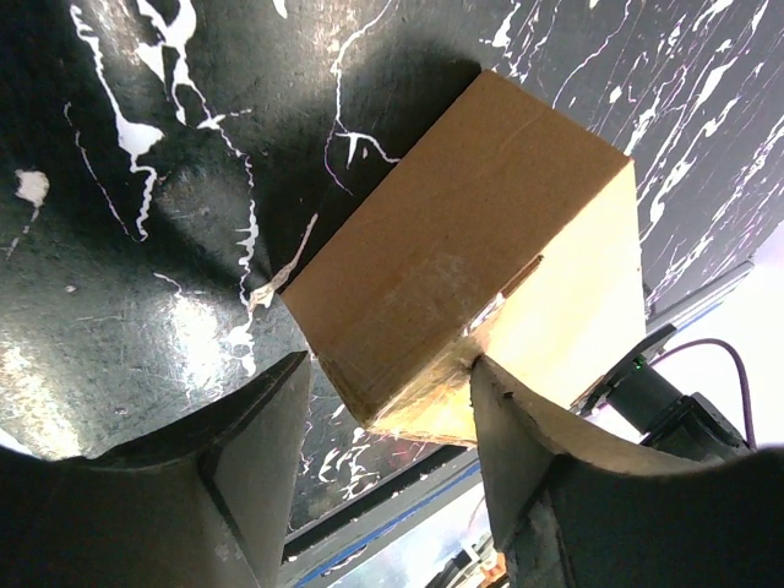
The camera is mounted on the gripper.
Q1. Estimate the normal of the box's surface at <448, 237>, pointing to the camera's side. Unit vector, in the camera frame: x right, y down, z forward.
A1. [-0.45, -0.26, -0.85]

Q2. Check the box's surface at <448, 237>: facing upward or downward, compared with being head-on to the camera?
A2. upward

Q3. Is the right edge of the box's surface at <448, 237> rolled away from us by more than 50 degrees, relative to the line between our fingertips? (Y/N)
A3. N

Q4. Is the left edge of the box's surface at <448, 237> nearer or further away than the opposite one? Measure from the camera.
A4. further away

